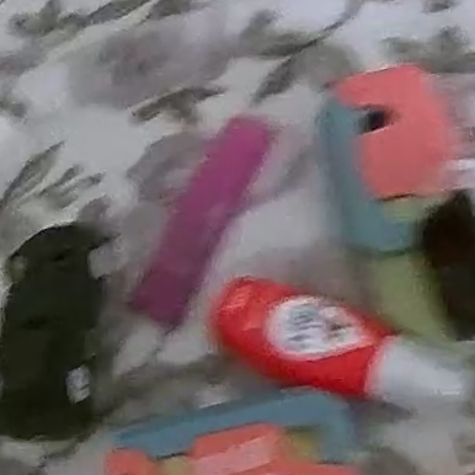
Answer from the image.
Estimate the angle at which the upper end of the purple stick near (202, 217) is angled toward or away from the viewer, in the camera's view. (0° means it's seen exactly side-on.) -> 25° away
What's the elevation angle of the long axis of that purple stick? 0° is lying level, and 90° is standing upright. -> 1°
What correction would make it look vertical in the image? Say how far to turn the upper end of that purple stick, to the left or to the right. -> Turn it 28° left
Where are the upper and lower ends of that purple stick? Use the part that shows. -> (258, 116) and (150, 321)
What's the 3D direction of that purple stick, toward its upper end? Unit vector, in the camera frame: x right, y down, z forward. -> (0.41, -0.81, 0.42)
